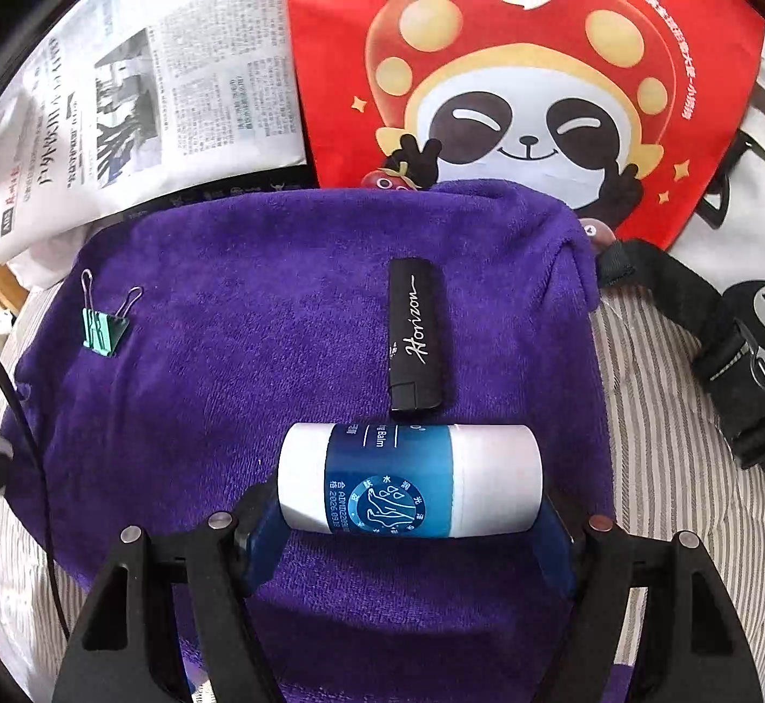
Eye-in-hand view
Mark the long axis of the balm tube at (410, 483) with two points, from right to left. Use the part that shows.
(542, 479) and (277, 474)
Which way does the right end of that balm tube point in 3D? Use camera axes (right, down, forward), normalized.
x=1.00, y=0.02, z=-0.08
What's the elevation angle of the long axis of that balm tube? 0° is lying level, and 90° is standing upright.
1 deg
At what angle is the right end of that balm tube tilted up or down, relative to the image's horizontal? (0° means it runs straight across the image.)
down by 1 deg
